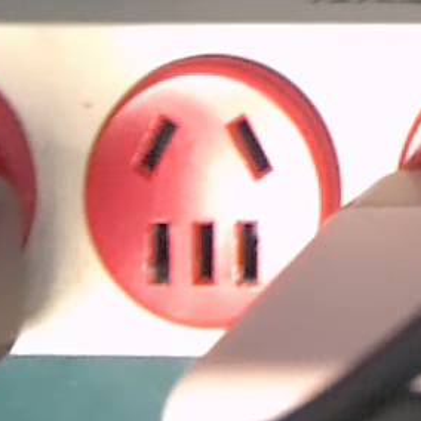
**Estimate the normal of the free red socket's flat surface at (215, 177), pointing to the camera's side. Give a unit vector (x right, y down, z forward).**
x=-0.44, y=0.30, z=-0.84

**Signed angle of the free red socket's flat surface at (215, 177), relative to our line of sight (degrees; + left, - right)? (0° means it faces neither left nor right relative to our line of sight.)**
28

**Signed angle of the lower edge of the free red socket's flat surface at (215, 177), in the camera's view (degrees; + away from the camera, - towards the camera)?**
18

